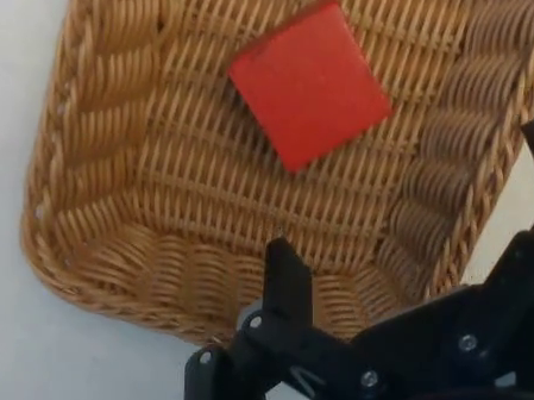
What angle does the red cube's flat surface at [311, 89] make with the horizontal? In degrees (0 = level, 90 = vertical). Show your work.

Normal (right, down, forward): x=-0.06, y=0.29, z=-0.95
Up: x=-0.09, y=0.32, z=-0.94
Result: 2 degrees

